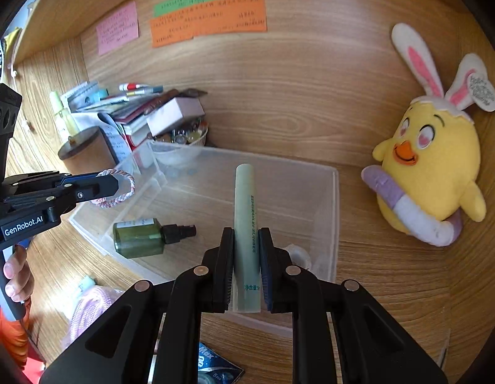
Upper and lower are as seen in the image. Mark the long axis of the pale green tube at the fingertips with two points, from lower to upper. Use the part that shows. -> (248, 313) and (243, 163)
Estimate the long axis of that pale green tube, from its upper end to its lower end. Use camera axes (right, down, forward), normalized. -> x=0.04, y=0.78, z=-0.63
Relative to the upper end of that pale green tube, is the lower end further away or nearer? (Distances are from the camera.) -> Nearer.
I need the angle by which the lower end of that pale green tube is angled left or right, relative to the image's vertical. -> Right by 2°.
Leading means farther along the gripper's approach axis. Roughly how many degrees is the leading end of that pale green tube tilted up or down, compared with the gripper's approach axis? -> Up by 35°.
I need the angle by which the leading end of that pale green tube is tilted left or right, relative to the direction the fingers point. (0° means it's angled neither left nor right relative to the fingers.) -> Left by 2°.
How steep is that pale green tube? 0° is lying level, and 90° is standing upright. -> 6°.
